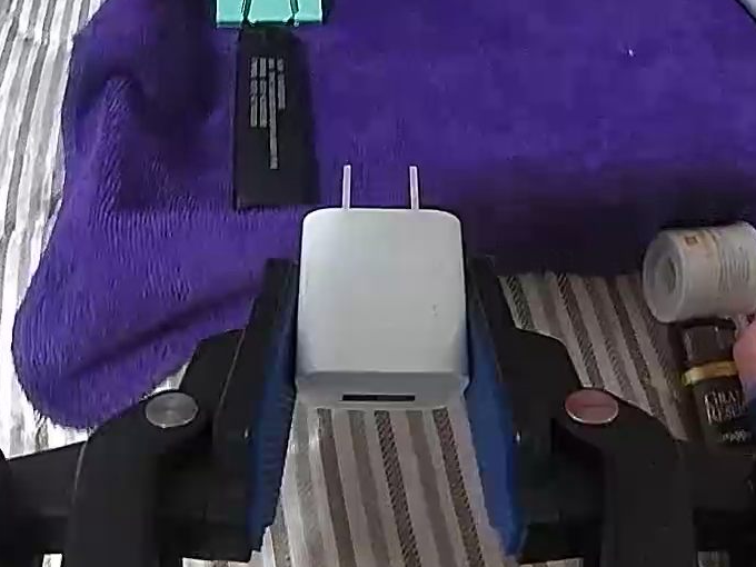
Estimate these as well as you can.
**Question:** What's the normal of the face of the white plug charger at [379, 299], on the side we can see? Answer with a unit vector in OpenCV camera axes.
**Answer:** (0.04, -0.29, -0.96)

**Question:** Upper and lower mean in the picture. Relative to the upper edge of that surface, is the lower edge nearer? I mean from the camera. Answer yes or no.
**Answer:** Yes.

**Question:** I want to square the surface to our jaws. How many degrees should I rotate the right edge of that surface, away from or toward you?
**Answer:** Turn it toward me by 1°.

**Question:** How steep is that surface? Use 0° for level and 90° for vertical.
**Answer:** 10°.

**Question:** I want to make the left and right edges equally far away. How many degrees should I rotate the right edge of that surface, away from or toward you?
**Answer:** Turn it toward me by 2°.

